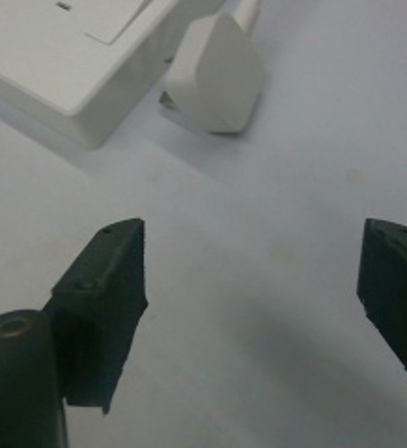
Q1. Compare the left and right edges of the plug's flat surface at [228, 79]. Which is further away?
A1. the right edge

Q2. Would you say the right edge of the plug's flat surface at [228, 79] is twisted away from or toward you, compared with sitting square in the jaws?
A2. away from me

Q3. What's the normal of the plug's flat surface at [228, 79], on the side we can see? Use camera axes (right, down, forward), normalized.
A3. x=0.74, y=0.15, z=-0.66

